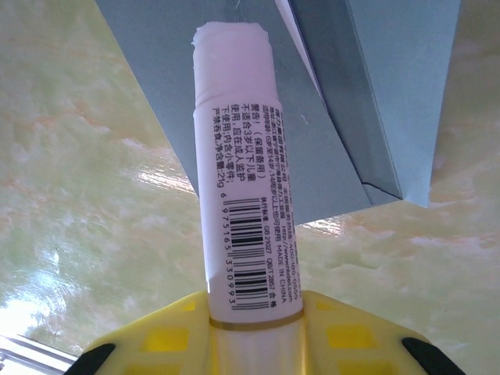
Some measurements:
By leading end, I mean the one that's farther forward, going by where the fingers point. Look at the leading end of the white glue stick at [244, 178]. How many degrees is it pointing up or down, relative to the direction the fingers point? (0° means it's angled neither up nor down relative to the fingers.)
59° up.
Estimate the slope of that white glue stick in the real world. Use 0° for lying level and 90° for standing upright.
30°.
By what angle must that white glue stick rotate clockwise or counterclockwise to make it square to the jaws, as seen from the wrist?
Turn it 4° clockwise.
